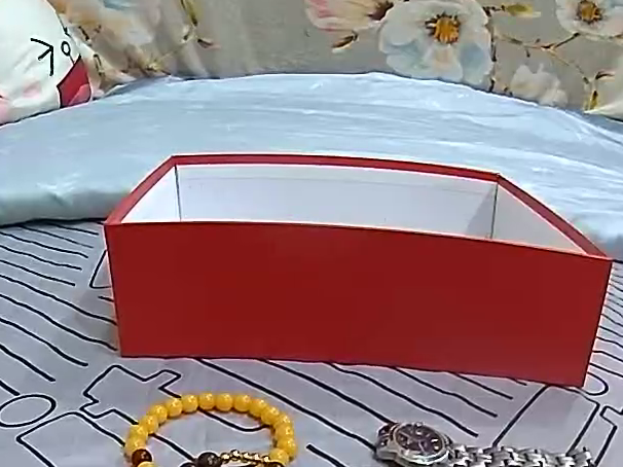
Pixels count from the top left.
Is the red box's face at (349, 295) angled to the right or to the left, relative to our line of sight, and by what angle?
Right by 4 degrees

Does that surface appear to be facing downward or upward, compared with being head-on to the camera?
Down

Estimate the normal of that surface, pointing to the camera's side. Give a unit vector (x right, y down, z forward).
[0.02, 0.31, -0.95]

